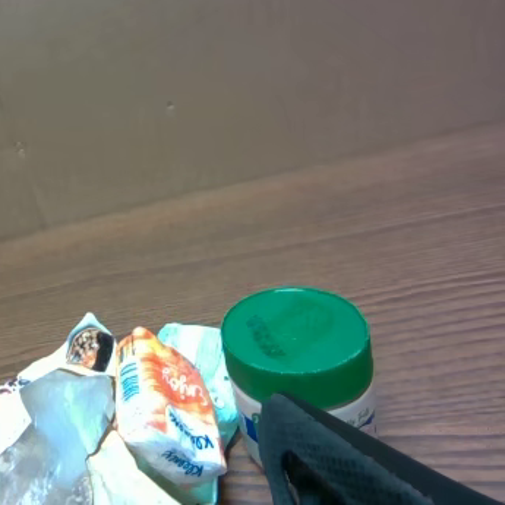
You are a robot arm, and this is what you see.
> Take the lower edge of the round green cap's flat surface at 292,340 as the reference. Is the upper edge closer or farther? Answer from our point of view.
farther
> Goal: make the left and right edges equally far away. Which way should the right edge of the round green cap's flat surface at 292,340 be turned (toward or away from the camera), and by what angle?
turn it 6° away from the camera
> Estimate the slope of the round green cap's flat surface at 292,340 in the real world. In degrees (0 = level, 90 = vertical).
1°
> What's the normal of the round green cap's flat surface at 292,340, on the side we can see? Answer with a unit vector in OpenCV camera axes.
(-0.13, -0.83, -0.54)
